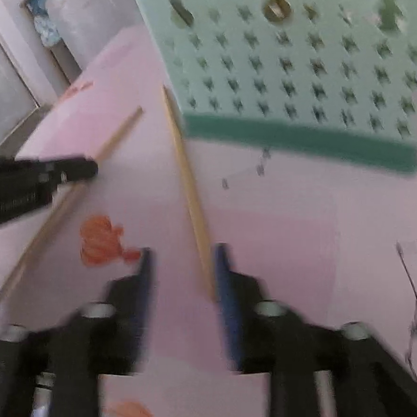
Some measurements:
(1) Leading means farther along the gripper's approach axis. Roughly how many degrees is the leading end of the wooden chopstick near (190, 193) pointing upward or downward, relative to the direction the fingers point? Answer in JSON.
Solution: {"direction": "up", "degrees": 31}
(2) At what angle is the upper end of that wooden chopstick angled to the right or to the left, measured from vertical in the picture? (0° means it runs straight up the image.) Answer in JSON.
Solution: {"direction": "left", "degrees": 14}
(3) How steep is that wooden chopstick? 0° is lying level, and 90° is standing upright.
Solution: 1°
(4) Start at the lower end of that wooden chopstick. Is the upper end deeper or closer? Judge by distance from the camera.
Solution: deeper
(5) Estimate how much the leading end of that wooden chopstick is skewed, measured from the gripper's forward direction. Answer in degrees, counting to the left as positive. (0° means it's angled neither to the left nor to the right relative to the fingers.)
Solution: 11
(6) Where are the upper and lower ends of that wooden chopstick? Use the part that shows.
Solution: (164, 86) and (216, 300)
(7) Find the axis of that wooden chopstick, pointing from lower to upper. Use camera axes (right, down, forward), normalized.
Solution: [-0.22, -0.76, 0.61]
